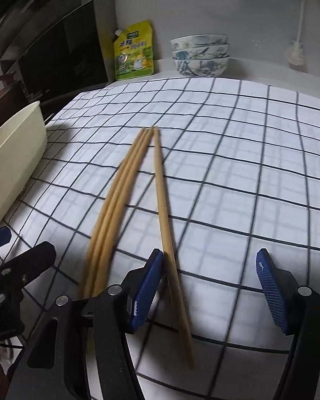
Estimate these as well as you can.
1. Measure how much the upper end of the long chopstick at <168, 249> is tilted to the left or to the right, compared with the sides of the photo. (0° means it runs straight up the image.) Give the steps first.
Ends: upper <156, 127>; lower <194, 367>
Result: 9° left
